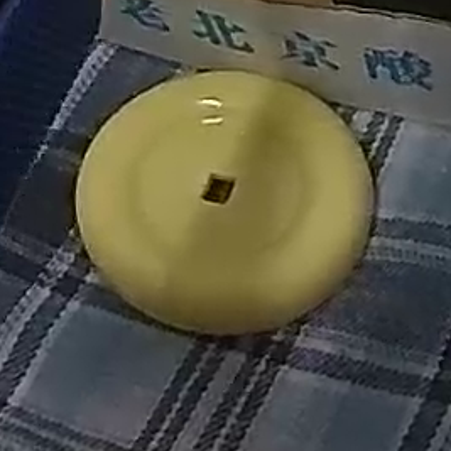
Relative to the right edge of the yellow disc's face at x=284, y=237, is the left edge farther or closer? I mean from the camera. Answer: Farther
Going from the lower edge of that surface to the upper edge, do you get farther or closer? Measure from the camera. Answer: Farther
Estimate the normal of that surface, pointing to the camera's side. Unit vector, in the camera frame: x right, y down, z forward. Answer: (-0.20, -0.40, -0.90)
